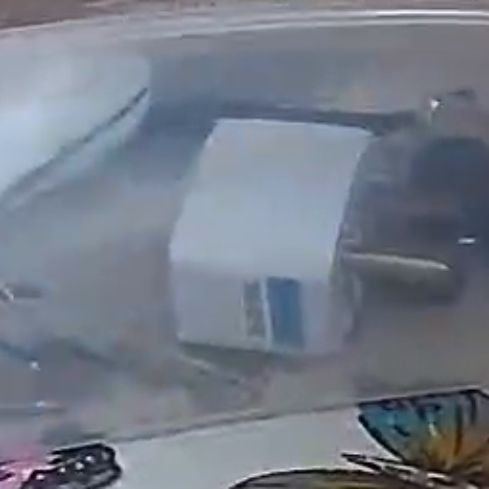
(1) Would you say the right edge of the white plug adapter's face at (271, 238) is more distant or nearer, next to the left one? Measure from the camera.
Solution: More distant.
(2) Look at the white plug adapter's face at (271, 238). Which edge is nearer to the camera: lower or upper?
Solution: The upper edge.
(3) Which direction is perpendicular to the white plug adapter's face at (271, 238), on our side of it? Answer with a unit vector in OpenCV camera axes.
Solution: x=0.22, y=0.52, z=-0.83
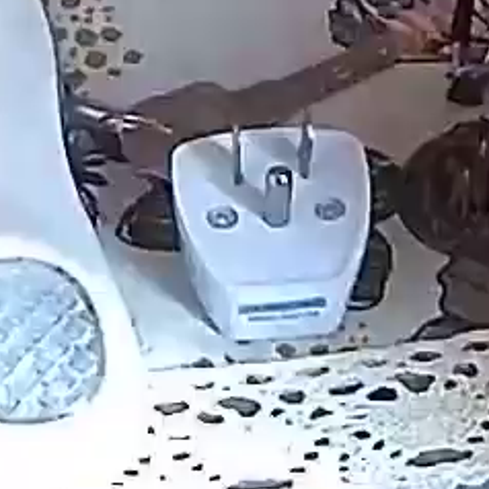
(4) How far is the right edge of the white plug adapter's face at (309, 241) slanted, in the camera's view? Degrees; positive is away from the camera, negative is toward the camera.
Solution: 2
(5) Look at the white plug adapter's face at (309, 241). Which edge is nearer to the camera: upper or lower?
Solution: The lower edge.
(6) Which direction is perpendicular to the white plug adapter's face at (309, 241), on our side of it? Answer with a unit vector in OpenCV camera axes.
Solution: x=0.00, y=-0.39, z=-0.92
